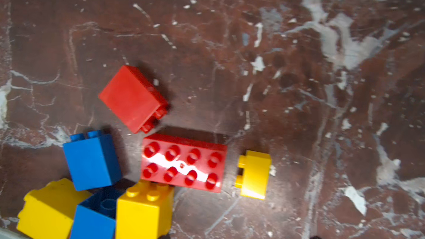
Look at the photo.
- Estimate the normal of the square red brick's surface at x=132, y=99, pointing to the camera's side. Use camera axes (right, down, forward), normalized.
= x=-0.19, y=0.14, z=-0.97
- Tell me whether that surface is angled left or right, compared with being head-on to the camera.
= left
